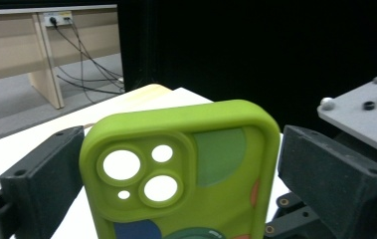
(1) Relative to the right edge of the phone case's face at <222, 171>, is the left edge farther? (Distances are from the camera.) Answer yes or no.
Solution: no
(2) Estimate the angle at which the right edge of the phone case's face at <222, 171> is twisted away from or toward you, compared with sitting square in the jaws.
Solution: away by 6°
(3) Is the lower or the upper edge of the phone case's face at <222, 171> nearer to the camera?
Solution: upper
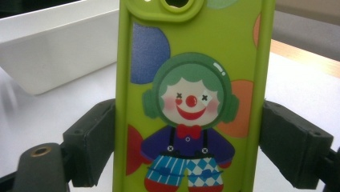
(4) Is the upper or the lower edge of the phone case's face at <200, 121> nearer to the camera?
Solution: upper
